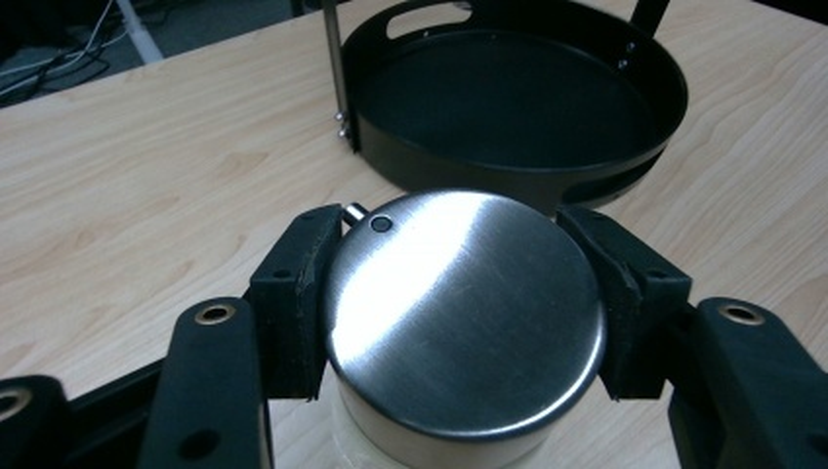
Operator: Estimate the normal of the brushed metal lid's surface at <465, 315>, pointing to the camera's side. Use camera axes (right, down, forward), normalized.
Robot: x=-0.04, y=-0.63, z=-0.78
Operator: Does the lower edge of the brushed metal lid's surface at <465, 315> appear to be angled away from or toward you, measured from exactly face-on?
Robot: toward
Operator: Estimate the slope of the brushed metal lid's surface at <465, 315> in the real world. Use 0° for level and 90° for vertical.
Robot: 2°
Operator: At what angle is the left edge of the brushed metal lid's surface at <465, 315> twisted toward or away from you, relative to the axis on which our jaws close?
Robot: away by 2°
